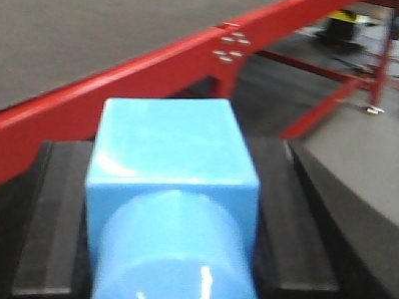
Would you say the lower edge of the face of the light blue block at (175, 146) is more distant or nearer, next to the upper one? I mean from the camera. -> Nearer
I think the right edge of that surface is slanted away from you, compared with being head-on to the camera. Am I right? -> Yes
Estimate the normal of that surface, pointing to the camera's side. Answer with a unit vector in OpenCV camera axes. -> (0.11, -0.83, -0.54)
